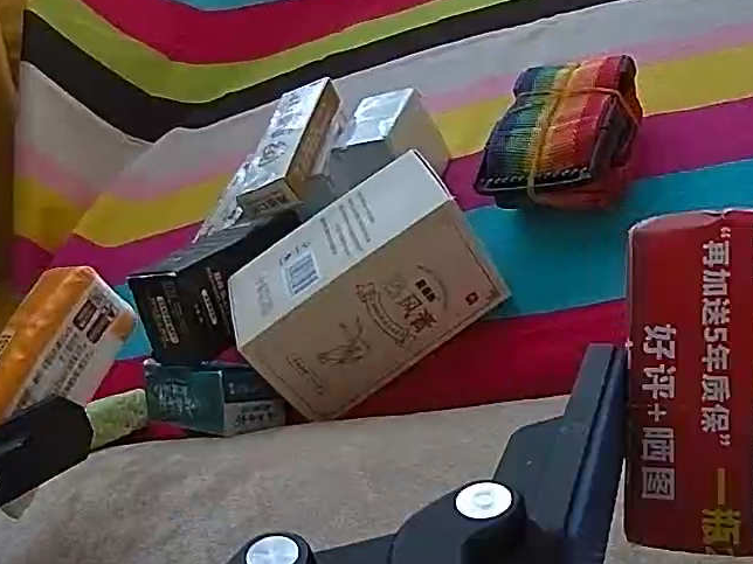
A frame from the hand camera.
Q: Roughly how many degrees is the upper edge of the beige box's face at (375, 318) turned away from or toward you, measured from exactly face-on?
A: 32° toward.
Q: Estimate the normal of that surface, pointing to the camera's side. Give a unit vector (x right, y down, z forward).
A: (0.23, 0.48, -0.85)
